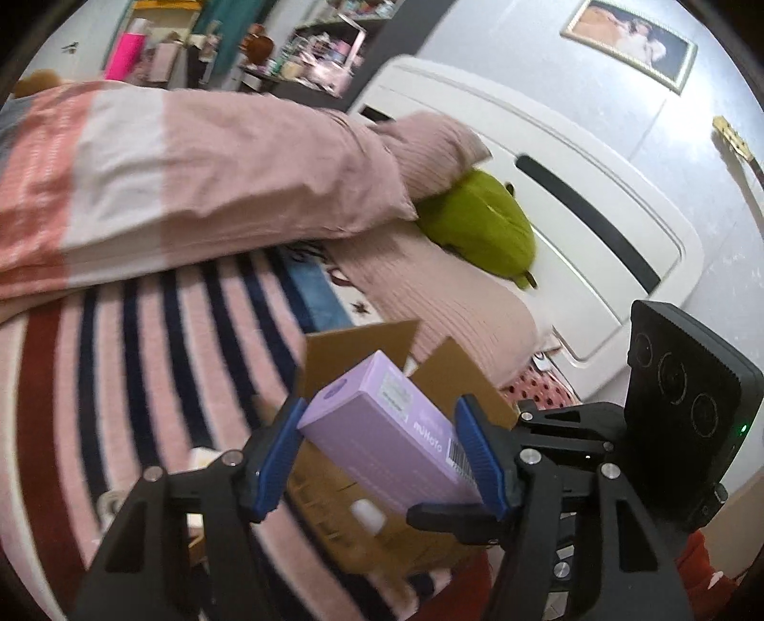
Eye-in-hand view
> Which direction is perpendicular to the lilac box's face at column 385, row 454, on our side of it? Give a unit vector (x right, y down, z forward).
x=-0.13, y=0.31, z=-0.94
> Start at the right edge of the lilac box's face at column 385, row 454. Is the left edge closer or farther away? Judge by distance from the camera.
farther away
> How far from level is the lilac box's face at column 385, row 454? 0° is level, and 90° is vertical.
75°
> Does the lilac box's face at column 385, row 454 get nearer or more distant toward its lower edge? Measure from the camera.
more distant
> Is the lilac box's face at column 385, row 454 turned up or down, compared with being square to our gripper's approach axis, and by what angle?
down by 6°
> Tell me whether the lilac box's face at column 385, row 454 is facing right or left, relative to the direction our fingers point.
left
